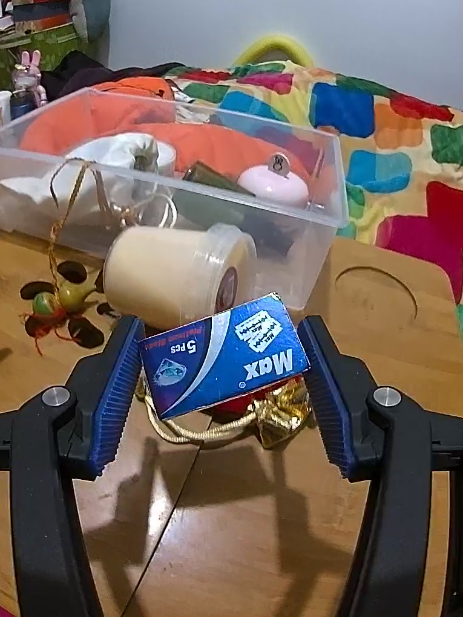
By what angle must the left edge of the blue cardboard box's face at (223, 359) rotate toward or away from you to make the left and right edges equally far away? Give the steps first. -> Normal (right, down, forward): x=-0.09, y=-0.32, z=-0.94
Result: turn it toward me by 7°
